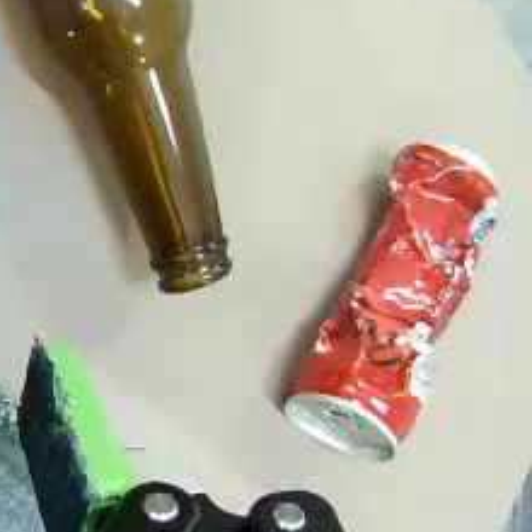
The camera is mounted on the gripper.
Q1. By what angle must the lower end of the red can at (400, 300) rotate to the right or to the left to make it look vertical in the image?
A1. turn it 24 degrees to the right

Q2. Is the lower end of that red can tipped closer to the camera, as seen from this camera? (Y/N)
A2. Y

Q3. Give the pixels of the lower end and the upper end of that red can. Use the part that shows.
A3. (326, 446) and (461, 149)

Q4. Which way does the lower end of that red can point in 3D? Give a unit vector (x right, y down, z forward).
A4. [-0.45, 0.81, -0.38]

